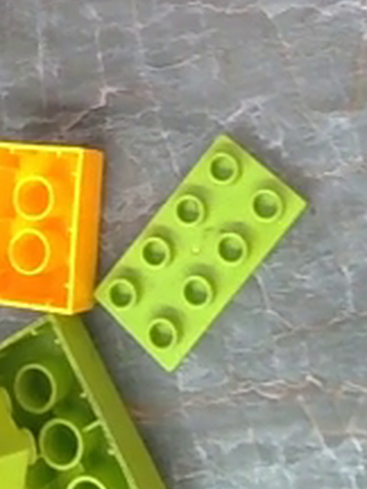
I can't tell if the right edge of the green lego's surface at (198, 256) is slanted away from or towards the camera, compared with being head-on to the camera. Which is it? Towards.
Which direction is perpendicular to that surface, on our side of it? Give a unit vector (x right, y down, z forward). (-0.24, 0.03, -0.97)
